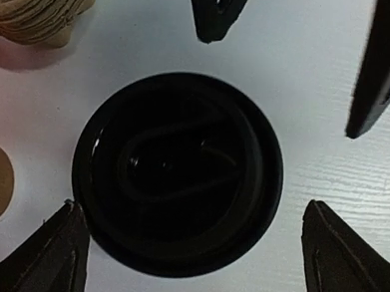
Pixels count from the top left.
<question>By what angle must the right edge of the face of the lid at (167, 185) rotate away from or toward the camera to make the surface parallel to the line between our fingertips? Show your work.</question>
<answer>Normal (right, down, forward): [-0.11, -0.26, -0.96]
Line between the fingertips: [1.00, 0.00, -0.01]
Result: turn it 5° away from the camera</answer>
